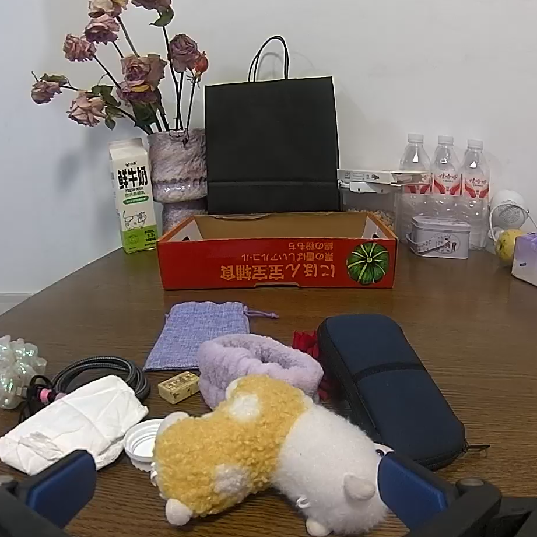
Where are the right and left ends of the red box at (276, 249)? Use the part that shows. (396, 255) and (157, 248)
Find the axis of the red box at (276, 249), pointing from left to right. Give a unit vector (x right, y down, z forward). (0.98, 0.03, -0.18)
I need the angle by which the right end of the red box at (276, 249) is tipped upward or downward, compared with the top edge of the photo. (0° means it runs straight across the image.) Down by 2 degrees.
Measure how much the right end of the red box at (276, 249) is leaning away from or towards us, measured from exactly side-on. Towards by 10 degrees.
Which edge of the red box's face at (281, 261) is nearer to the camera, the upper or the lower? Upper.
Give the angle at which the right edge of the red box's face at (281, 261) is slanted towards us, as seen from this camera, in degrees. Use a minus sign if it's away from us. 2
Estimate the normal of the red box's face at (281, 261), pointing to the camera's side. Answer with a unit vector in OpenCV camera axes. (-0.05, 0.32, -0.95)
